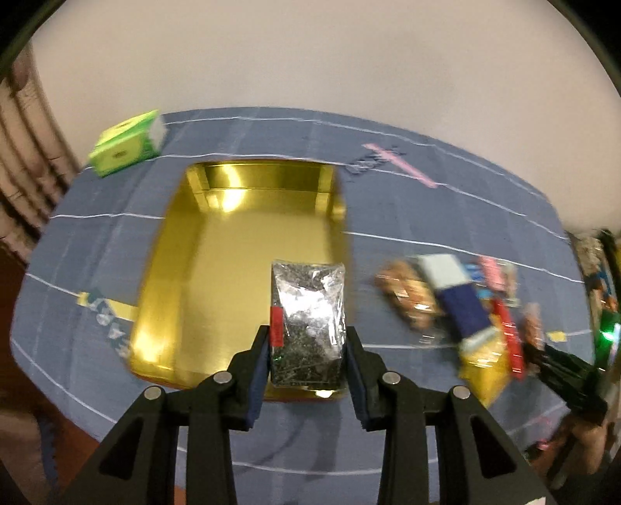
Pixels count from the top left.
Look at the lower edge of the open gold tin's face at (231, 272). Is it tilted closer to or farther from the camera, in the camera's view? closer
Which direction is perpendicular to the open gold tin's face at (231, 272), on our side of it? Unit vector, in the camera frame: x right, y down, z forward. x=0.09, y=-0.50, z=-0.86
